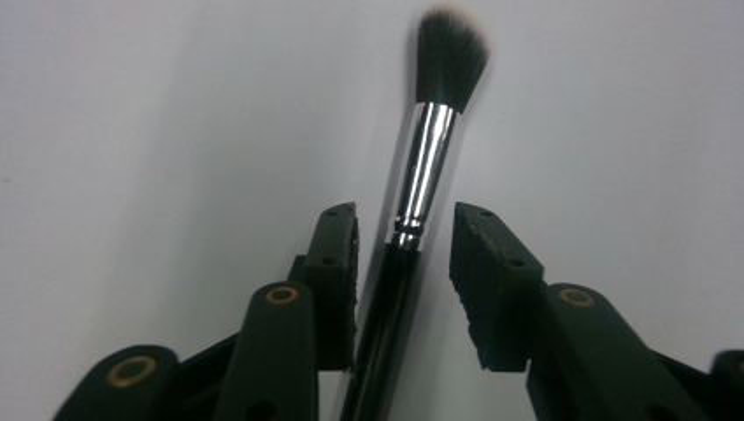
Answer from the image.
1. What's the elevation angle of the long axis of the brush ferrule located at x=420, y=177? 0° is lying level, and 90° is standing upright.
1°.
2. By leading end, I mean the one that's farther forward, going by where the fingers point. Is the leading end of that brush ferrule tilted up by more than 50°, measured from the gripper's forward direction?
Yes.
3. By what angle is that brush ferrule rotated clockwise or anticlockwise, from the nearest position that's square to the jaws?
Clockwise by 15°.
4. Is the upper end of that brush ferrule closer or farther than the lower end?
Farther.
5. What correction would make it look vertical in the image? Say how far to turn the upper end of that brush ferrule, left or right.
Turn it left by 13°.
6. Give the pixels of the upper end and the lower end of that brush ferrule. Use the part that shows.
x=437, y=103 and x=403, y=248
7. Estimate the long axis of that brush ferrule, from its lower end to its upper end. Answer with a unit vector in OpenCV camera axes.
[0.24, -0.97, 0.10]
